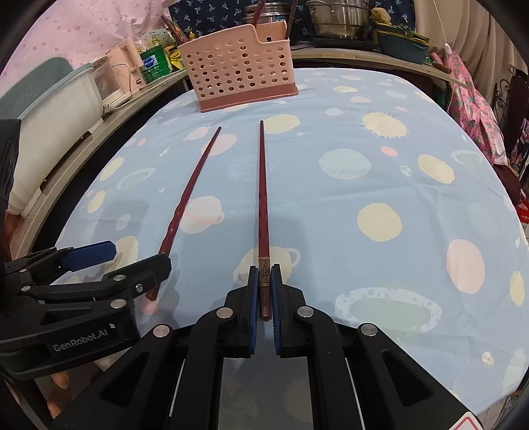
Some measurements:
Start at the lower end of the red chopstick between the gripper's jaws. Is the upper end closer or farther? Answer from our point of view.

Farther.

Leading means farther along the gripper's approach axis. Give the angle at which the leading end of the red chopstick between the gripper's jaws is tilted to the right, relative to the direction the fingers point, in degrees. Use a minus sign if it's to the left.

-2

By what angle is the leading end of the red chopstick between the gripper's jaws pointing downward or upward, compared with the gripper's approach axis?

Up by 36°.

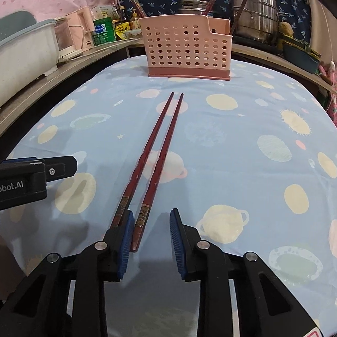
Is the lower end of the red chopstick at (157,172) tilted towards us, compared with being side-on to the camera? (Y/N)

Y

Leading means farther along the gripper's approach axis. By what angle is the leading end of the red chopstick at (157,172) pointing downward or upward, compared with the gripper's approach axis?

Up by 41°.

